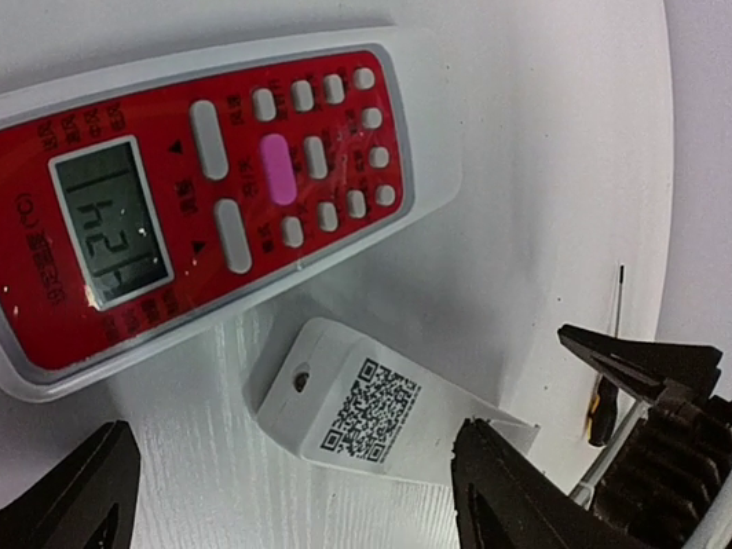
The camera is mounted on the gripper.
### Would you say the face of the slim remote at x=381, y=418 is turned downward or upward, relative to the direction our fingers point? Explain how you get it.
Normal (right, down, forward): x=0.68, y=0.13, z=-0.73
Fingers: x=-0.13, y=-0.54, z=0.83
Result: Up

